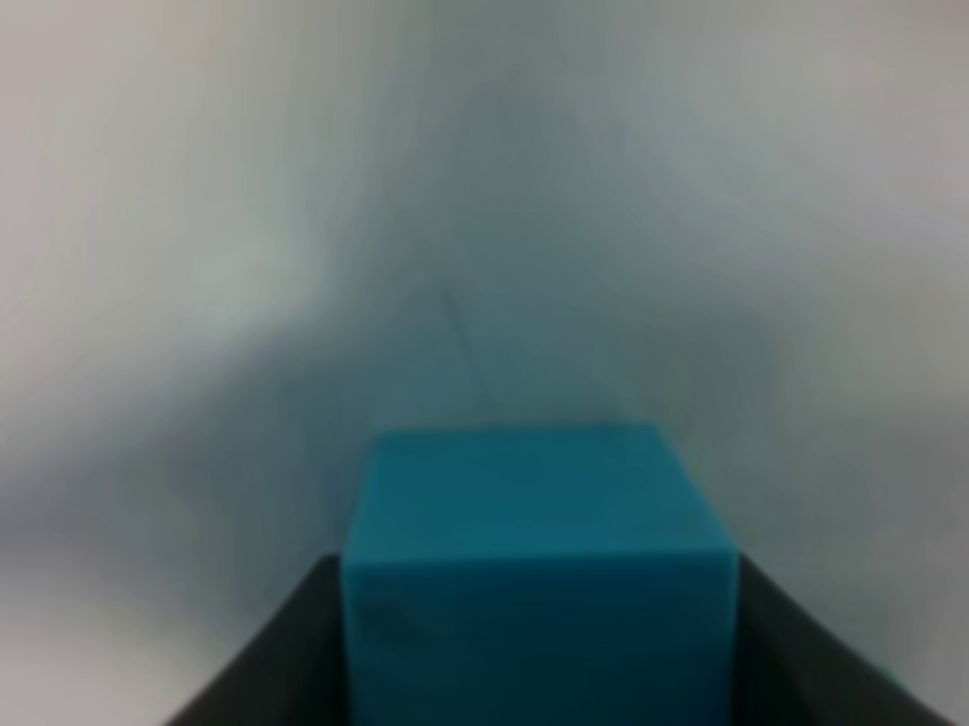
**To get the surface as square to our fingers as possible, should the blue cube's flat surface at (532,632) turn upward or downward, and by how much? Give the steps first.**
Normal (right, down, forward): [0.06, 0.20, -0.98]
Fingers: [-0.03, -0.38, 0.92]
Result: turn it 11° down

